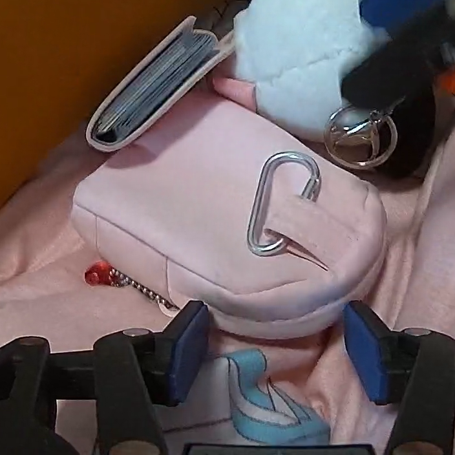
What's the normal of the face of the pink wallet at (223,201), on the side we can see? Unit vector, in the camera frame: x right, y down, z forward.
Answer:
x=-0.21, y=-0.55, z=-0.81
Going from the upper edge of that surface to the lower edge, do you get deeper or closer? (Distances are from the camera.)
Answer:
Closer
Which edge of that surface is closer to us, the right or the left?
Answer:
The right edge
